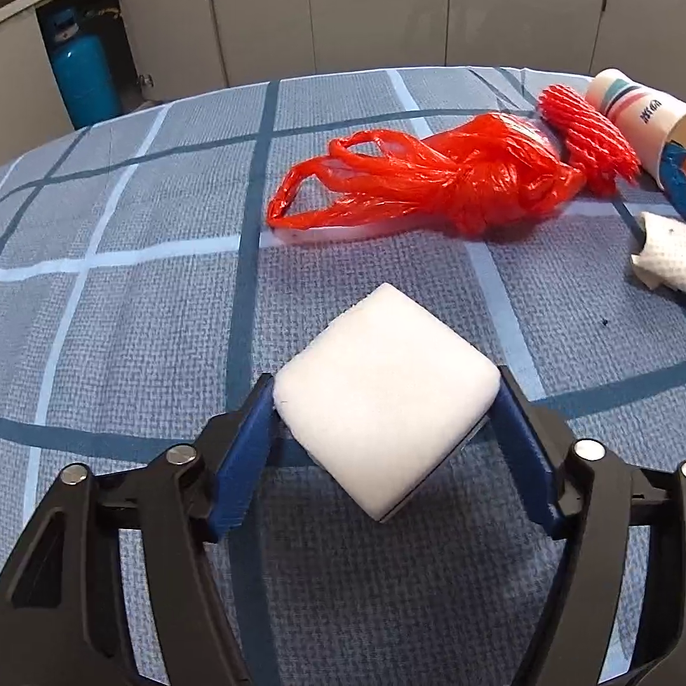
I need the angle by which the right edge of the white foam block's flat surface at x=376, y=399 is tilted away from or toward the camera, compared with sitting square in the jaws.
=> Toward the camera by 6 degrees
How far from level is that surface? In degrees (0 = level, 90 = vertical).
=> 4 degrees
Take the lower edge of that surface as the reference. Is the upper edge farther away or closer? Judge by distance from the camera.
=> Farther away
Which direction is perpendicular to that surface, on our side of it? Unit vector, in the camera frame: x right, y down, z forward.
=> (-0.16, -0.50, -0.85)
